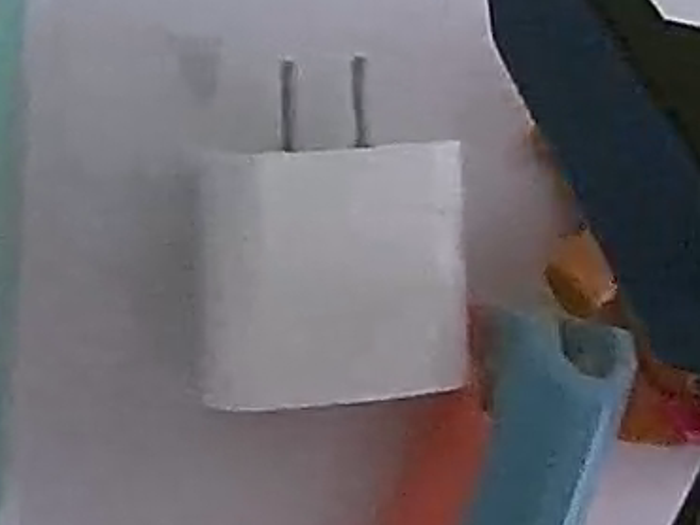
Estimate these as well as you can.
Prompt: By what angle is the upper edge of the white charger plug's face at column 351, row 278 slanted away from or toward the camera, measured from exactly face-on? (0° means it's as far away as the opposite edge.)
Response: Toward the camera by 3°.

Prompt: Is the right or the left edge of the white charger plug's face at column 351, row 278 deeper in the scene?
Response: The right edge.

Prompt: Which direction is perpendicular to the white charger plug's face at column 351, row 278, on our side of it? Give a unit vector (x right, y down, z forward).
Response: [0.26, 0.04, -0.96]

